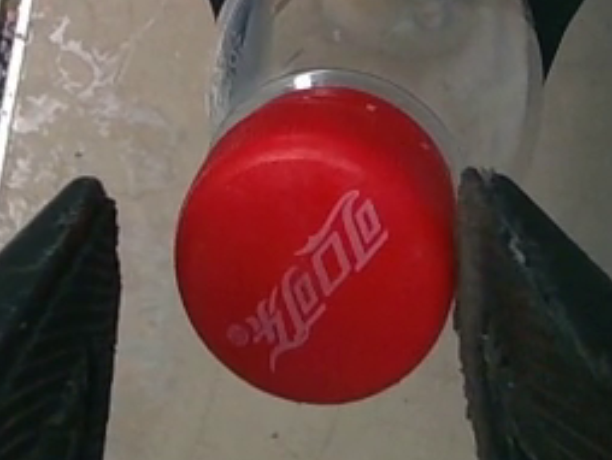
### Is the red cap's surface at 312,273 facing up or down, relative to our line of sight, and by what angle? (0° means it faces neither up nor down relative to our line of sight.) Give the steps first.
Normal (right, down, forward): [-0.13, 0.51, -0.85]
Result: 33° down.

